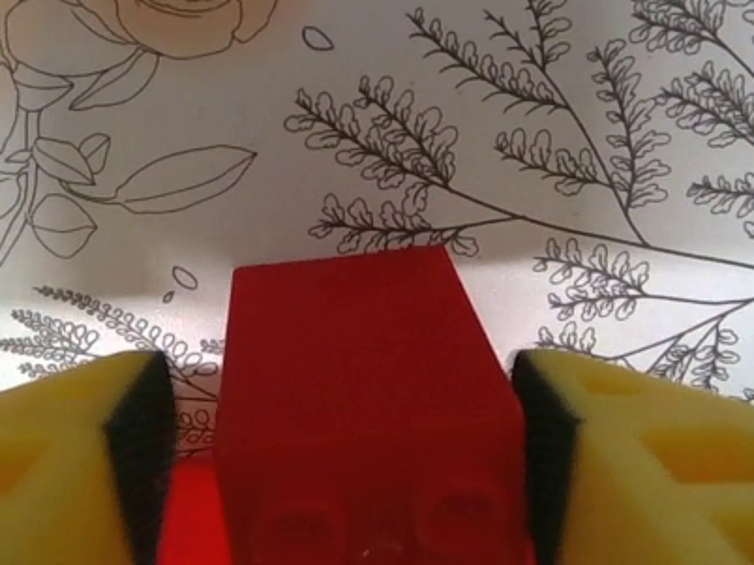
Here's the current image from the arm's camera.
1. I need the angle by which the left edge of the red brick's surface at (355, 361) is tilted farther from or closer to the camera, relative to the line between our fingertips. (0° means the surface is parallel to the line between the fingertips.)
3 degrees farther
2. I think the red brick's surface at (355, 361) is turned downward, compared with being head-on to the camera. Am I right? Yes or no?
No
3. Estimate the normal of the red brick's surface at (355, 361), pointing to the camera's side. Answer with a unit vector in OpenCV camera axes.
x=-0.05, y=-0.86, z=-0.52
